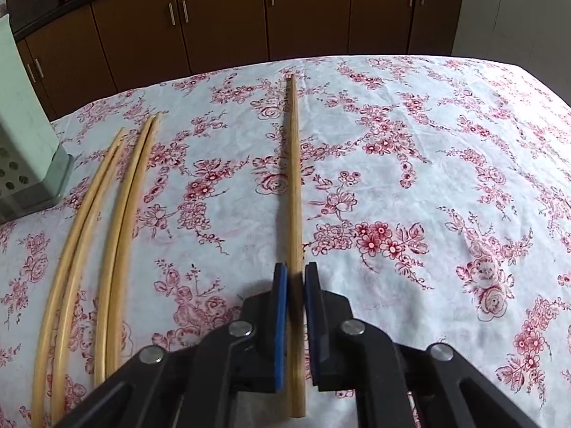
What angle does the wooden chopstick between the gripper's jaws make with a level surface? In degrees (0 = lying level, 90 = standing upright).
0°
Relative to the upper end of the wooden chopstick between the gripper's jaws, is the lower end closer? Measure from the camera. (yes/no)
yes
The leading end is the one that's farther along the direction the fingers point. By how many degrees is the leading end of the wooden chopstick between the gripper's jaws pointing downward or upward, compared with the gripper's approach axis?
up by 35°
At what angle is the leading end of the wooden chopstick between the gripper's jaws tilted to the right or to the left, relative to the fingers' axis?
left by 1°
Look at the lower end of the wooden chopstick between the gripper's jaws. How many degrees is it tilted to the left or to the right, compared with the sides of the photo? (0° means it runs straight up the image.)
right by 1°
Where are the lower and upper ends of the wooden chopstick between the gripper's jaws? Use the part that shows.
(297, 417) and (293, 75)
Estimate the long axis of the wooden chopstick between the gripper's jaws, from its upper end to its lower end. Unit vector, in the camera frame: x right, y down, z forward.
(-0.01, 0.79, -0.61)
